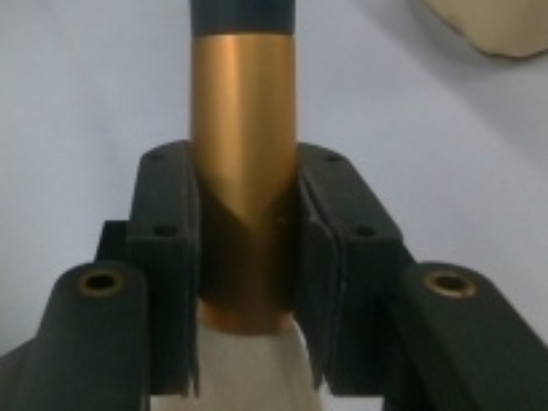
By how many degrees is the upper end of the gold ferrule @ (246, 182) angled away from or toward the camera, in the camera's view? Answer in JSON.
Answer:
{"direction": "toward", "degrees": 18}
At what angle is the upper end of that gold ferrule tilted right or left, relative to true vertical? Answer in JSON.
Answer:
{"direction": "right", "degrees": 5}
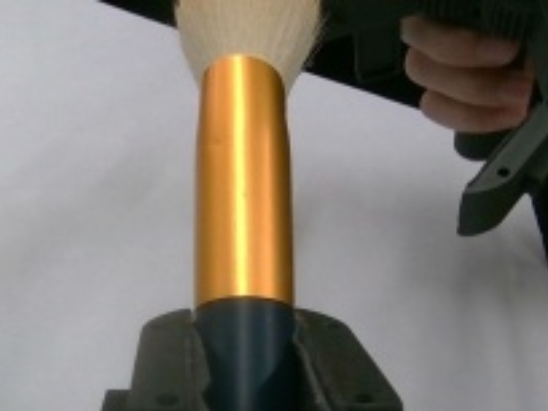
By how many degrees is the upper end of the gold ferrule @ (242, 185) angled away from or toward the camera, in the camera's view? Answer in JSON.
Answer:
{"direction": "away", "degrees": 27}
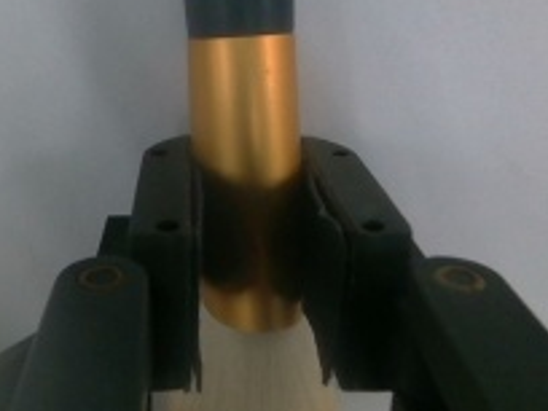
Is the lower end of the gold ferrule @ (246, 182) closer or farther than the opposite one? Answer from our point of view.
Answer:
farther
